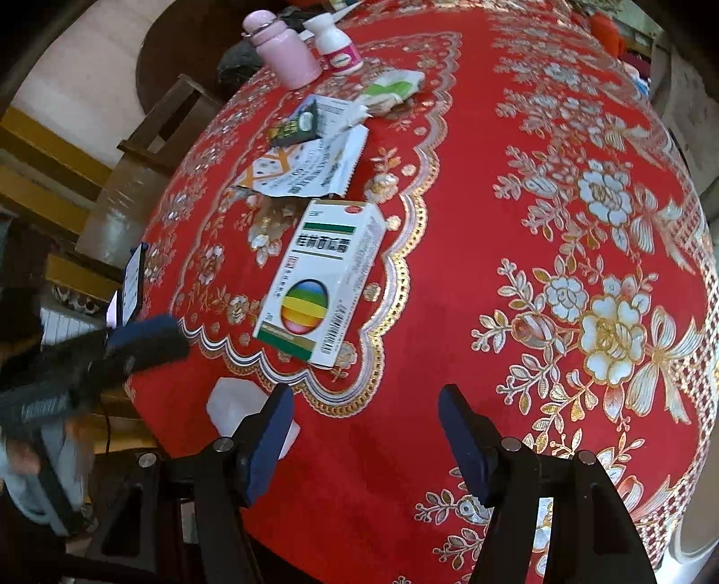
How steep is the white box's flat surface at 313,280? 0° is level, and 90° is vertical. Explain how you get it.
Normal (right, down, forward): x=-0.39, y=-0.34, z=-0.86
Up: x=-0.40, y=-0.34, z=-0.85
Result: 1°

